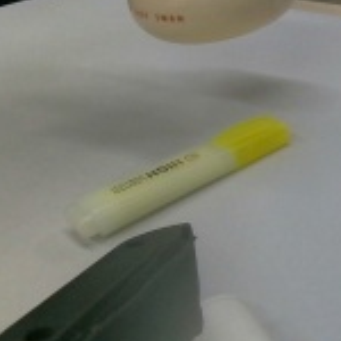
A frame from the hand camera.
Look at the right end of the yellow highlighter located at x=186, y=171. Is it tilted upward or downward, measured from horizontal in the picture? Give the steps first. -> Ends: right x=286, y=123; left x=73, y=227
Result: Up.
